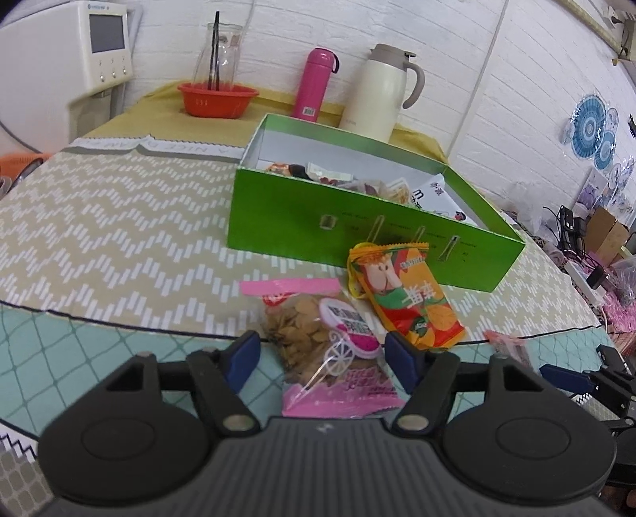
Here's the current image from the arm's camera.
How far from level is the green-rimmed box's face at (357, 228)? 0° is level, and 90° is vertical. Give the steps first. Normal (right, down, forward): x=0.05, y=0.63, z=-0.77
Up: x=0.26, y=-0.77, z=-0.59
Result: 89 deg.
